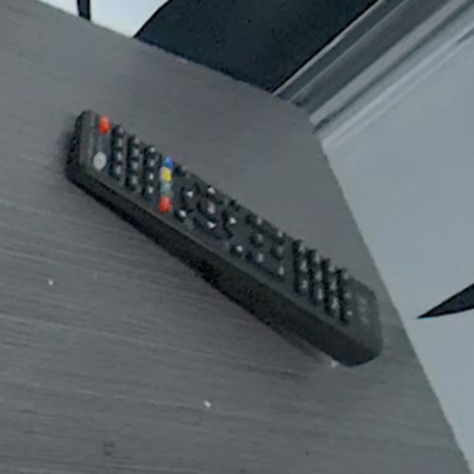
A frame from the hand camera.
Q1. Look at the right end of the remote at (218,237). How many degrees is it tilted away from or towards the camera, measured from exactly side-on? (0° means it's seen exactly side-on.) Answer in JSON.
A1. {"direction": "away", "degrees": 26}

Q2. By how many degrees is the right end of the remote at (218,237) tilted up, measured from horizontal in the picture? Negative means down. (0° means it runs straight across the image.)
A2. -34

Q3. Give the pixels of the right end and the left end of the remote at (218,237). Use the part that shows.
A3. (383,349) and (66,133)

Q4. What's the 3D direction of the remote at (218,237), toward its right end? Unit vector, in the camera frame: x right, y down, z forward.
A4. x=0.70, y=0.57, z=0.44

